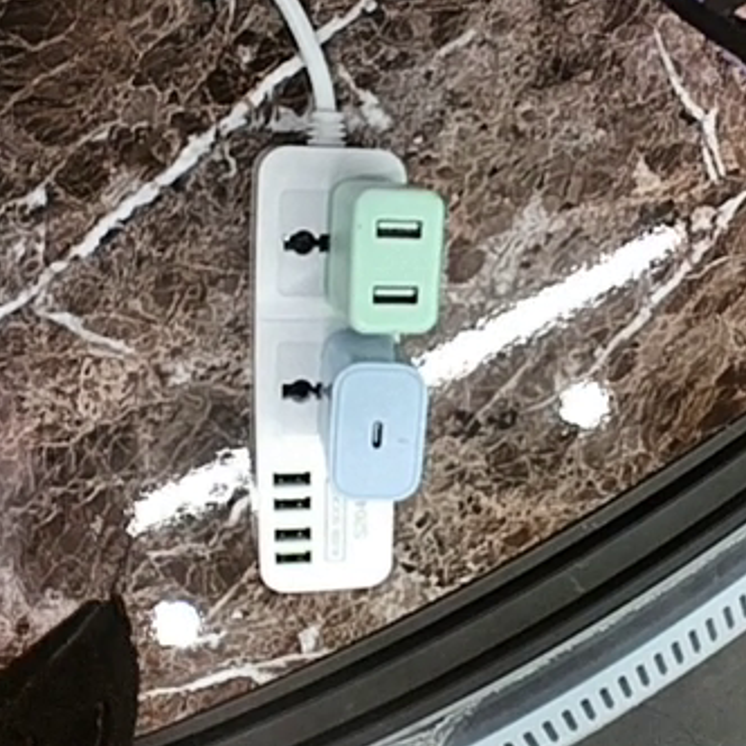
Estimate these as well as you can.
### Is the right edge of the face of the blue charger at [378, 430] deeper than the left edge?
yes

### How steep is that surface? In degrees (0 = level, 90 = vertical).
4°

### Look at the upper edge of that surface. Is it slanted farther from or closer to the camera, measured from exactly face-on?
closer to the camera

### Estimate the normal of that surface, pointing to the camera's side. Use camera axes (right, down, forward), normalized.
[0.13, 0.28, -0.95]

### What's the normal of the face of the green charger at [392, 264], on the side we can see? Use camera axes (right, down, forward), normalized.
[0.18, 0.26, -0.95]

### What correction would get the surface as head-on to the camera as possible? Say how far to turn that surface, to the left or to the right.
turn it to the left by 12°

